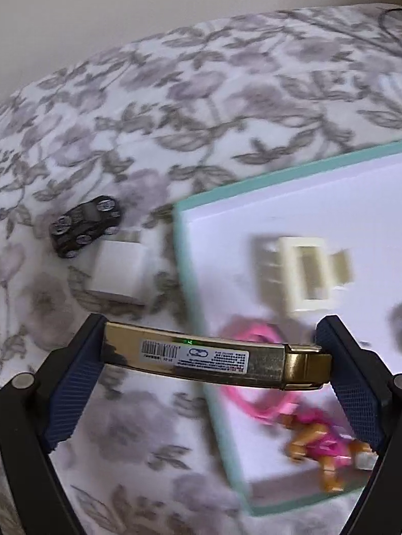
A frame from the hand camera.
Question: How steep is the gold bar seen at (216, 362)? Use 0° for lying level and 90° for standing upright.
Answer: 5°.

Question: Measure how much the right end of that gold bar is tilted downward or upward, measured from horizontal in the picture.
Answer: Down by 7°.

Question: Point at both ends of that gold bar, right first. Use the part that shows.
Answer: (330, 370) and (102, 342)

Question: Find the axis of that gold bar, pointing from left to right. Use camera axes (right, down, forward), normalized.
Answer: [0.98, 0.10, -0.15]

